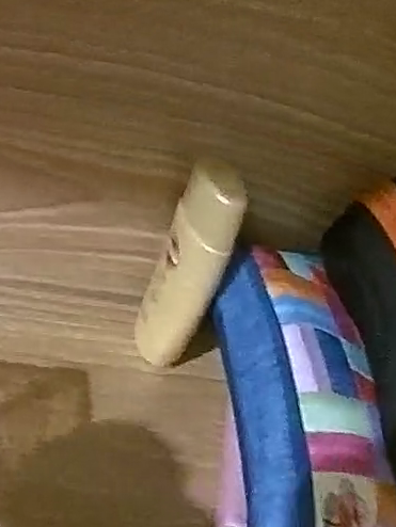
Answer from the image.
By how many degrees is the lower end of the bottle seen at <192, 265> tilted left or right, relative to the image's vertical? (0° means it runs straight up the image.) Left by 22 degrees
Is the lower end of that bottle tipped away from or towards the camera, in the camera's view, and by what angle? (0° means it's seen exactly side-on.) Away from the camera by 33 degrees
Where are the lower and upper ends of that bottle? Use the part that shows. <148, 362> and <228, 164>
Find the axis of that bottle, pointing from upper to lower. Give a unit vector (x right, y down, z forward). (-0.36, 0.77, 0.52)
